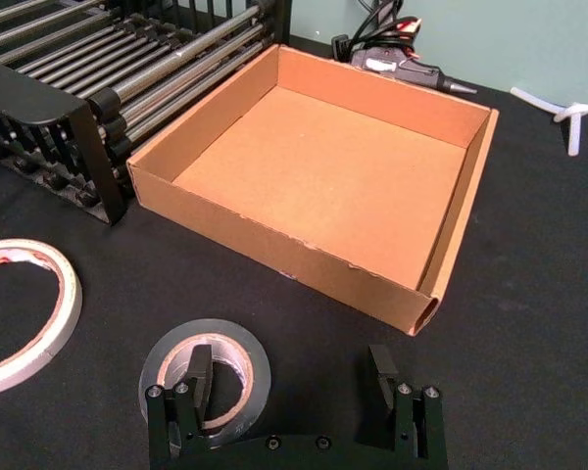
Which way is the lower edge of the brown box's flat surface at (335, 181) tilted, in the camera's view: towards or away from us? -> Towards.
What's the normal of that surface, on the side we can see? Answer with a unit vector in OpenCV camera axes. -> x=0.08, y=-0.64, z=-0.76
